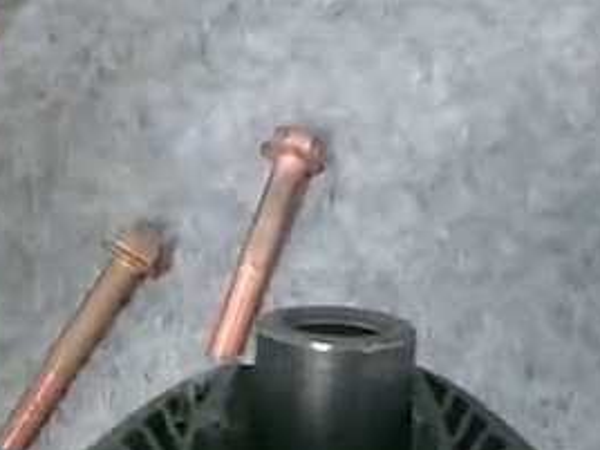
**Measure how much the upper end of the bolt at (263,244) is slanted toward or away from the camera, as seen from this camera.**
away by 11 degrees

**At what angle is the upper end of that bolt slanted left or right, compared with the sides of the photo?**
right by 20 degrees

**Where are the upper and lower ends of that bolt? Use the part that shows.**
(305,131) and (221,359)

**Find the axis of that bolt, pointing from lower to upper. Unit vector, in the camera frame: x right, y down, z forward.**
x=0.33, y=-0.92, z=0.22

